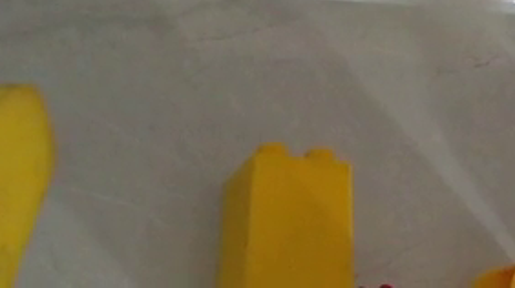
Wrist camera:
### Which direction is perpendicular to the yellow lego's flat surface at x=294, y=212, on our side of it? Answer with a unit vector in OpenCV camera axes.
[0.28, -0.30, -0.91]

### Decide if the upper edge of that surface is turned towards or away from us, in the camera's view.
Away.

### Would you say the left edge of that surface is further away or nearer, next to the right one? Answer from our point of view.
Nearer.

